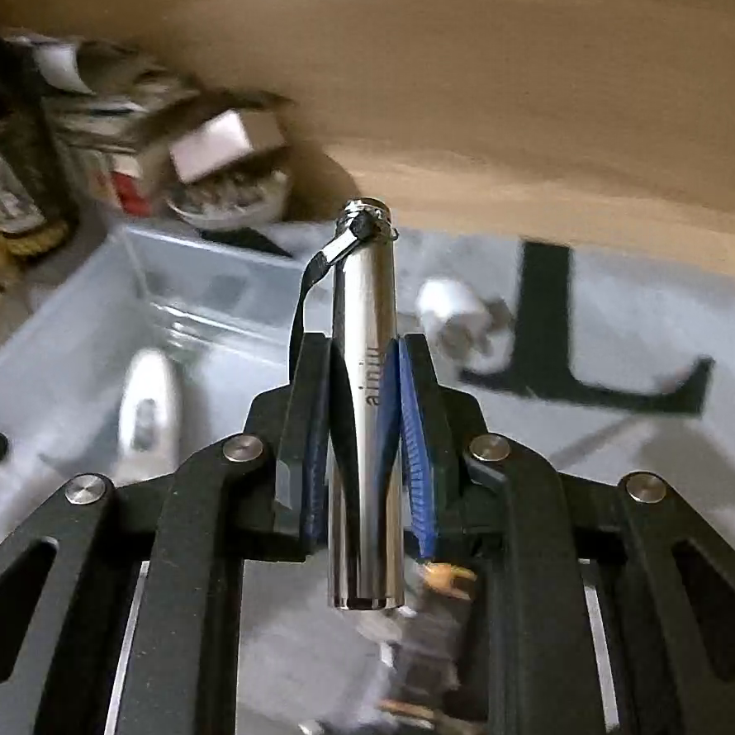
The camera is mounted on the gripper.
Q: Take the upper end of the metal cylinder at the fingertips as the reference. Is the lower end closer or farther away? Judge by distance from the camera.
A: Closer.
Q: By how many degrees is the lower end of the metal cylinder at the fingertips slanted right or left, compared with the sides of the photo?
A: 0°.
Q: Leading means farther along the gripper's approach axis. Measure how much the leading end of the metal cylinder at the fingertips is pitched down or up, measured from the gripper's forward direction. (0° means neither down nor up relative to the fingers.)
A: Up by 39°.
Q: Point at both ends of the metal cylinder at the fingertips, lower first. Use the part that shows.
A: <364, 609> and <364, 199>
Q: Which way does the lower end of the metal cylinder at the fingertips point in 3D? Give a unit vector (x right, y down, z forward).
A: (0.00, 0.94, -0.35)
